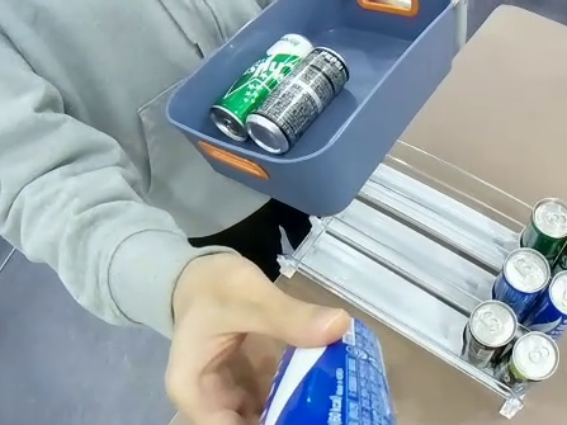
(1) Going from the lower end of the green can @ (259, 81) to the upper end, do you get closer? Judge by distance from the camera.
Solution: no
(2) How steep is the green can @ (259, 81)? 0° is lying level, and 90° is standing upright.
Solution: 3 degrees
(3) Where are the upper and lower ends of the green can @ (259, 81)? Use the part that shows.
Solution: (303, 36) and (216, 127)
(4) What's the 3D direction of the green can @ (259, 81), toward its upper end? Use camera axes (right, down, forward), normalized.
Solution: x=0.59, y=-0.77, z=0.23
